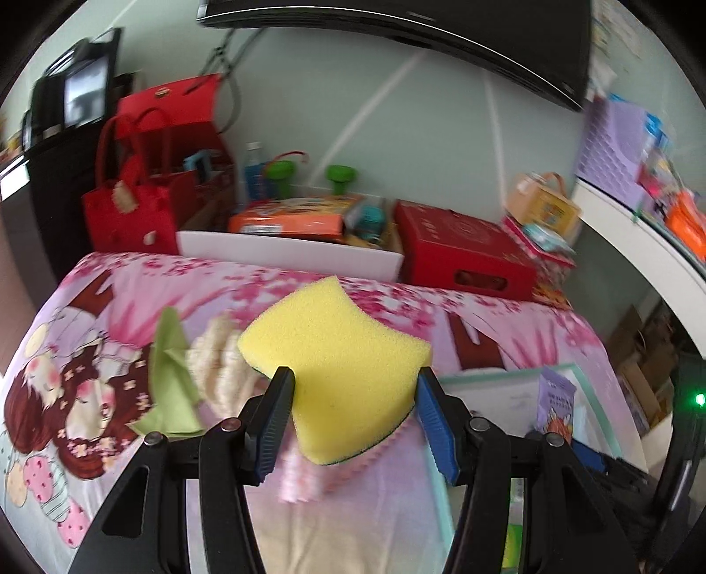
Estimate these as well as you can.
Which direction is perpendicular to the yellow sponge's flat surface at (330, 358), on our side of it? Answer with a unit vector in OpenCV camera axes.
(-0.18, -0.73, -0.66)
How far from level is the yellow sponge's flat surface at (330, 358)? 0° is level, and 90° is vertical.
21°
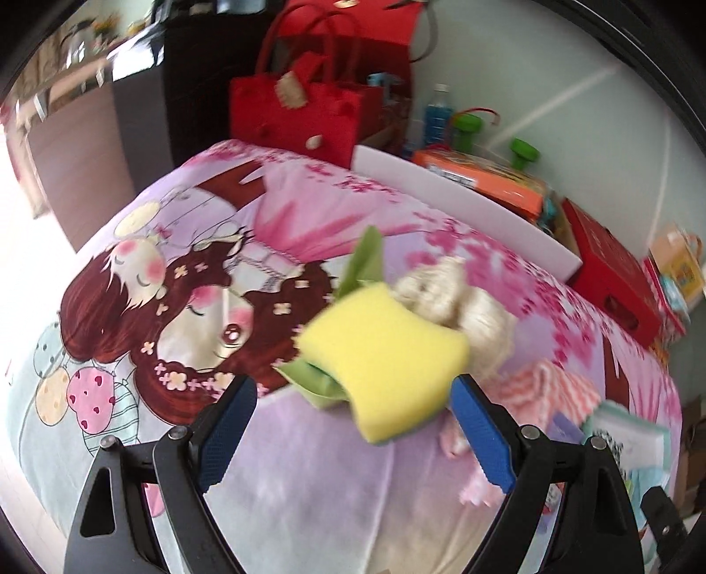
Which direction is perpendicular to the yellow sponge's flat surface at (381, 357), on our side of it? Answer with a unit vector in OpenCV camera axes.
(-0.29, -0.75, -0.60)
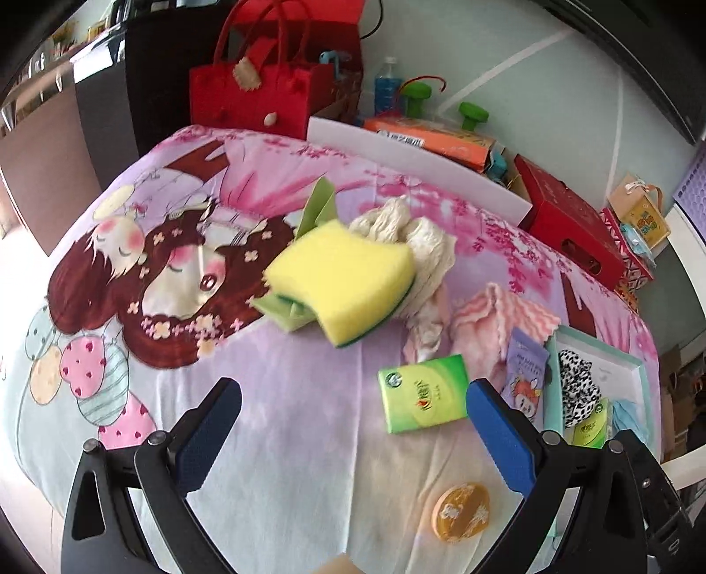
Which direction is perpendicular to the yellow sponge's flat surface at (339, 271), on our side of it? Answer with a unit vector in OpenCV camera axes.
(-0.28, -0.66, -0.69)
